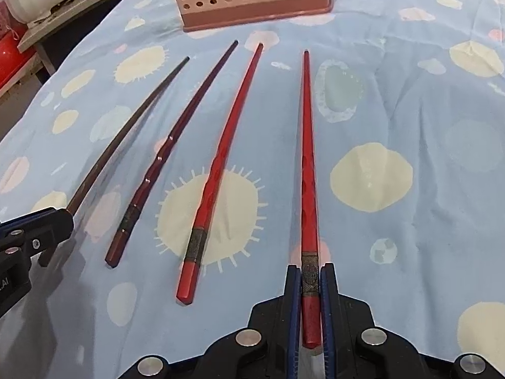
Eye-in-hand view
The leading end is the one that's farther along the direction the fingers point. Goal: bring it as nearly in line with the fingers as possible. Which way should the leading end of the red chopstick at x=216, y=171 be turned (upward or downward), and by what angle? Turn it 39° downward
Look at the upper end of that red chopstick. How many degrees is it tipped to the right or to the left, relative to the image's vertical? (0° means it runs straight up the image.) 17° to the right
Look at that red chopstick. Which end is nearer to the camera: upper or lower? The lower end
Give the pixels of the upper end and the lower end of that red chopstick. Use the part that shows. x=261, y=43 and x=183, y=303
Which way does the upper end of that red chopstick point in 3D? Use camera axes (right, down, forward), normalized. (0.16, -0.80, 0.58)
